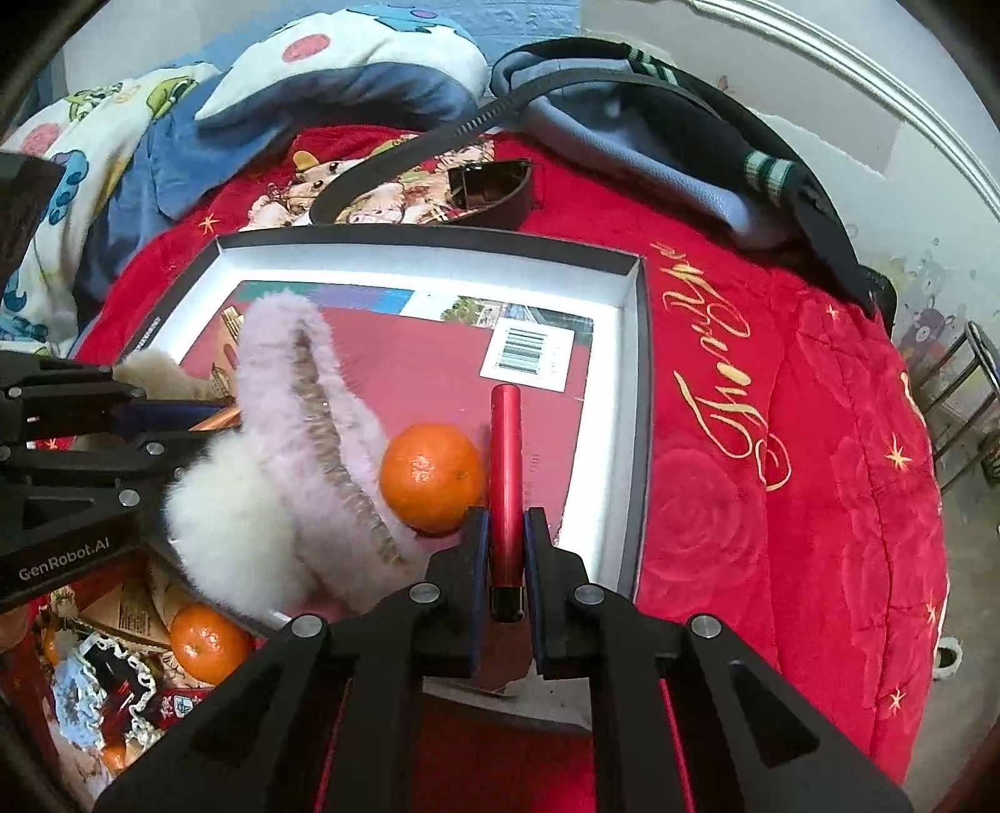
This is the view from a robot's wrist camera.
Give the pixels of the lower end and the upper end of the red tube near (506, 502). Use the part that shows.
(505, 620) and (506, 384)
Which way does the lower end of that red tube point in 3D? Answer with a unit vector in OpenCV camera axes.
[0.00, 0.88, -0.47]
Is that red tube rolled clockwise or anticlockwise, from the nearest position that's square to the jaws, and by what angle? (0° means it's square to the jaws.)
1 degree clockwise
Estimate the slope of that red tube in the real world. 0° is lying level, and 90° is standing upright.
4 degrees
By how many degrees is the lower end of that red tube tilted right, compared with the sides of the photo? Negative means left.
0
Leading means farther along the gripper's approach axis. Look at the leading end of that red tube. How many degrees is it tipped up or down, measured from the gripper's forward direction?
48 degrees up
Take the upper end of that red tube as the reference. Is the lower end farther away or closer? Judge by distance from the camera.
Closer
